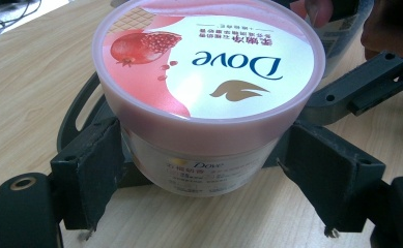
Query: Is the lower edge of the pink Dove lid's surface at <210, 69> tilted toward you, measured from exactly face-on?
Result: yep
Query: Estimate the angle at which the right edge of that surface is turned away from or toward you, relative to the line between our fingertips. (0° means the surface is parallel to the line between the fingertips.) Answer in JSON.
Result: {"direction": "away", "degrees": 1}
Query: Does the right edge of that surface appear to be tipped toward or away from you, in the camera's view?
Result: away
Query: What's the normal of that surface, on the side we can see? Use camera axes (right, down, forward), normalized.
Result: (0.07, -0.57, -0.82)
